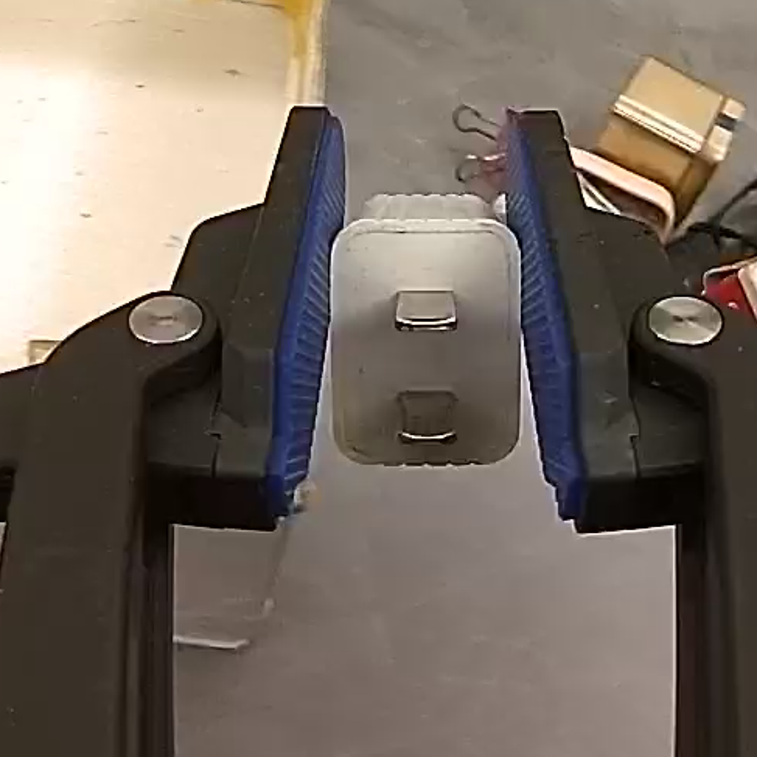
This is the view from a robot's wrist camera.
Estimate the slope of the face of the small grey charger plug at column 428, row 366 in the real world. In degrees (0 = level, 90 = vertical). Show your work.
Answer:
Normal (right, down, forward): [-0.11, 0.45, -0.88]
Up: [0.19, -0.49, -0.85]
Result: 59°.
